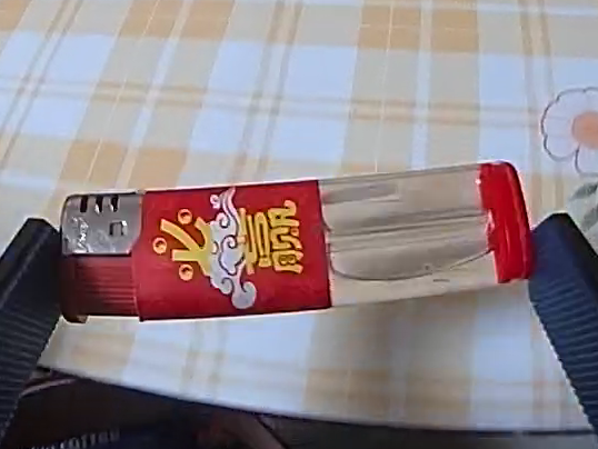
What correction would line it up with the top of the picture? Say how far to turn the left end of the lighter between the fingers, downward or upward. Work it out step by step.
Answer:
Ends: left [60, 264]; right [527, 213]
Result: Turn it 6 deg upward
